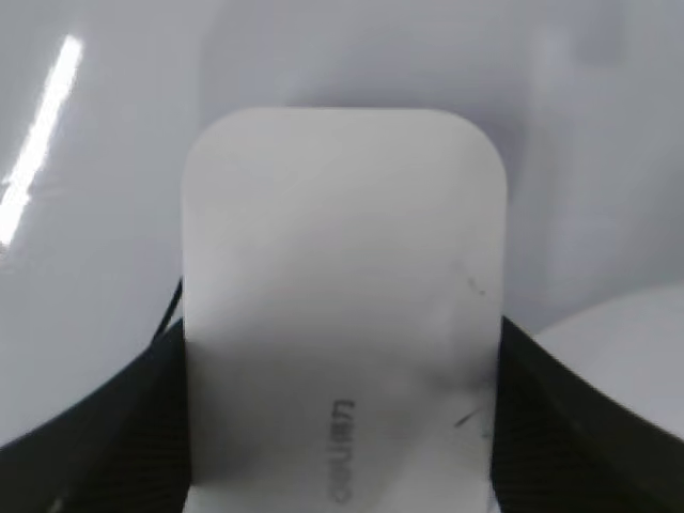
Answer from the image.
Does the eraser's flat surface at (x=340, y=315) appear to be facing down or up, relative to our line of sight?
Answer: Down.
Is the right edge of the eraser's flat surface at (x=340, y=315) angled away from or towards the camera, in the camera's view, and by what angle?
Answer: 0°.
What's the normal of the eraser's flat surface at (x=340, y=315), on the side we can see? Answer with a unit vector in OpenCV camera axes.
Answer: (0.00, 0.11, -0.99)
